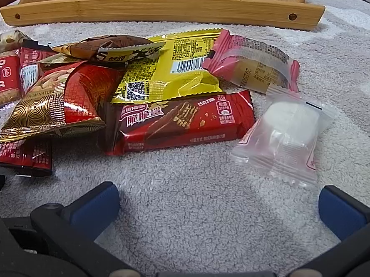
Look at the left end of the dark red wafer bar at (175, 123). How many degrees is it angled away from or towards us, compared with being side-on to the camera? away from us by 2°
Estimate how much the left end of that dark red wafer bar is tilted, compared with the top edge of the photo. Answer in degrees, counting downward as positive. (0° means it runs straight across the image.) 8
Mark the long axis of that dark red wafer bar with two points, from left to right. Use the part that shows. (97, 135) and (253, 112)
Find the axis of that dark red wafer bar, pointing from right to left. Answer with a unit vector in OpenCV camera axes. x=-0.99, y=0.15, z=0.02
